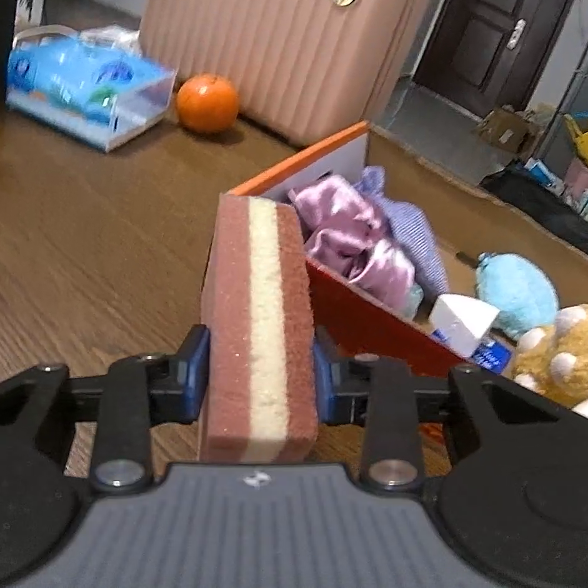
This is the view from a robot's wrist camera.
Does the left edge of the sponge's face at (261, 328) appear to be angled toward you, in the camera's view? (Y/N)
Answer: Y
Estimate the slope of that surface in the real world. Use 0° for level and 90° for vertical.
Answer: 8 degrees
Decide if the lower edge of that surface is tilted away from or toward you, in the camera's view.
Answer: toward
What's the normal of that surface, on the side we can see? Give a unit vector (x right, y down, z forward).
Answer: (0.22, -0.66, -0.72)
